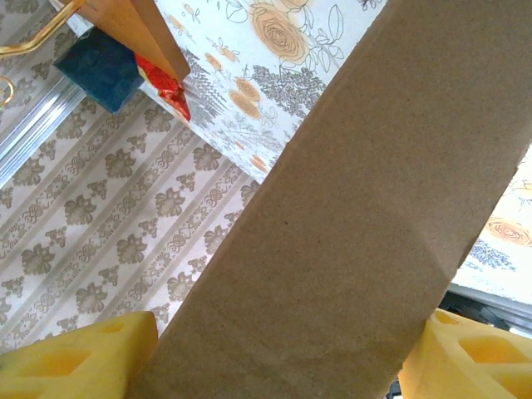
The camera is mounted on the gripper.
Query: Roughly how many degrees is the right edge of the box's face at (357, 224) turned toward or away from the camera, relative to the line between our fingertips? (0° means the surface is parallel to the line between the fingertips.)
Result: 7 deg away
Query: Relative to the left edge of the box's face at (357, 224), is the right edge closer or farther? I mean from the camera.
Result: farther
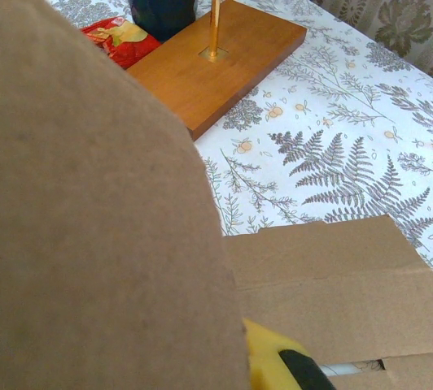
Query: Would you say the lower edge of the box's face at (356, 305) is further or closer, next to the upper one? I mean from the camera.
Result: closer
